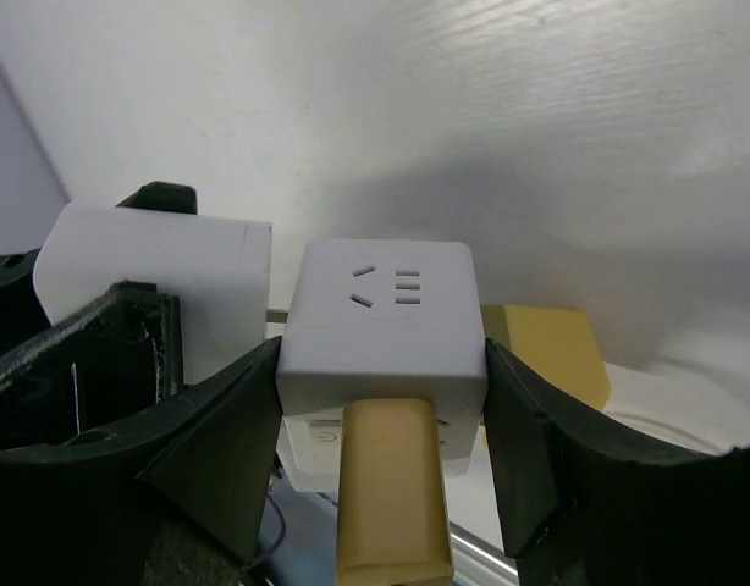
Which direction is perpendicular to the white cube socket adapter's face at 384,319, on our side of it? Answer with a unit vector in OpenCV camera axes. x=0.00, y=-0.71, z=-0.70
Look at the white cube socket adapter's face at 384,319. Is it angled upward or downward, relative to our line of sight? up
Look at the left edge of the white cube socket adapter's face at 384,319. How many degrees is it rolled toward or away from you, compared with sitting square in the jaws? toward by 3 deg
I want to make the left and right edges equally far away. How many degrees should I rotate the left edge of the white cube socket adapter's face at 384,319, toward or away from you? turn it away from me by 1 deg
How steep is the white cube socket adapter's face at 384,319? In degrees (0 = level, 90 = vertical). 85 deg
